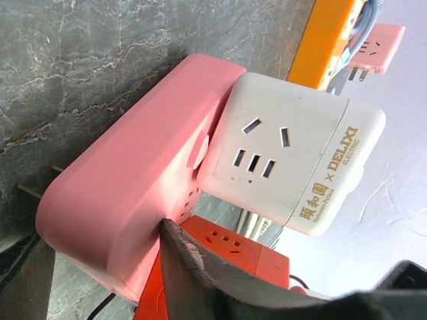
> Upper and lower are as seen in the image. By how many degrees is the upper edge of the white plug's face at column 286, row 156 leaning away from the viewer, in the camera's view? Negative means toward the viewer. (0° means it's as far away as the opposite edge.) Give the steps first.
Normal (right, down, forward): [-0.19, 0.04, -0.98]
Result: -2
